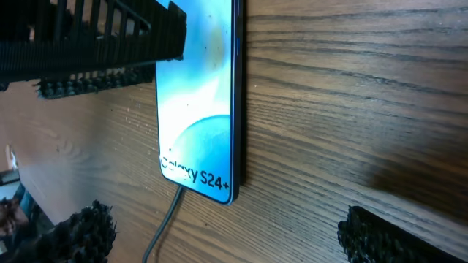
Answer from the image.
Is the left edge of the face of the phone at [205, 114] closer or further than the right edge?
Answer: Further.
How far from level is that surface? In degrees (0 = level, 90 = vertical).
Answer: 3°.
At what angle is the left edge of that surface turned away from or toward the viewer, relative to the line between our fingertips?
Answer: Away by 37°.
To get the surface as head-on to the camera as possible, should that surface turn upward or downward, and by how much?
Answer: Turn it up by 8°.
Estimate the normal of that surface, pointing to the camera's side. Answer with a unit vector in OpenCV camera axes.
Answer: x=-0.60, y=0.15, z=-0.78
